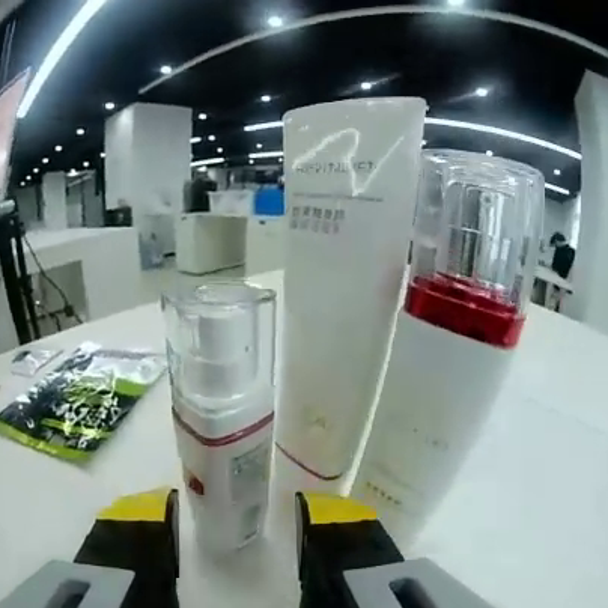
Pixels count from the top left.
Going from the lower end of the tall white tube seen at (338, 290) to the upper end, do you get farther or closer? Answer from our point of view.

Closer.

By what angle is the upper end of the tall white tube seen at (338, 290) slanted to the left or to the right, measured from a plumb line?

1 deg to the right.

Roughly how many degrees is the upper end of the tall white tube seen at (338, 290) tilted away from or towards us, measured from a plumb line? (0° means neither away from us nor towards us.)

3 deg away from us.

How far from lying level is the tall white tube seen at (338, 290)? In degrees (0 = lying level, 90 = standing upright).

87 deg.

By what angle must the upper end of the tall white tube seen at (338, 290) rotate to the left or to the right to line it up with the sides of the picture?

Turn it 6 deg to the left.

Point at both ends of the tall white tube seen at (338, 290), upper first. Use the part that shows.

(347, 86) and (301, 495)

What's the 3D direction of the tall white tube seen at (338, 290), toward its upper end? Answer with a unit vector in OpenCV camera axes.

(0.10, -0.96, -0.26)

